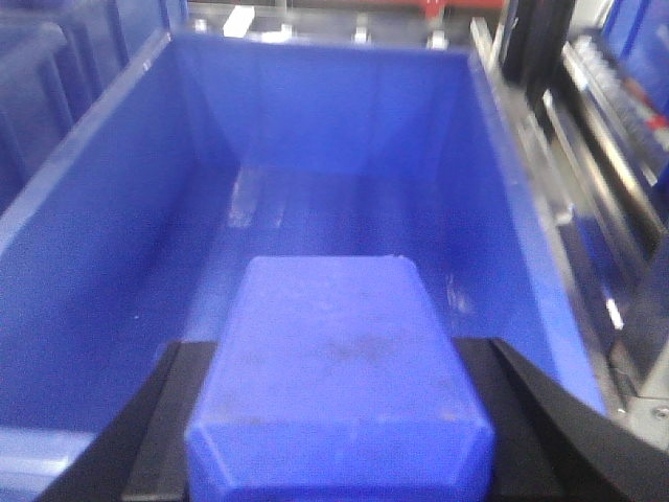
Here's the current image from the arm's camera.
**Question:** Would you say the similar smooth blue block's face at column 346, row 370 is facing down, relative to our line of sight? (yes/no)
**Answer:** no

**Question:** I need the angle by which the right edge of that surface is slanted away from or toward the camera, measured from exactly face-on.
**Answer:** 0 deg

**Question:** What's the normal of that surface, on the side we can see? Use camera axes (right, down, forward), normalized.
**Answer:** (-0.01, -0.91, -0.41)

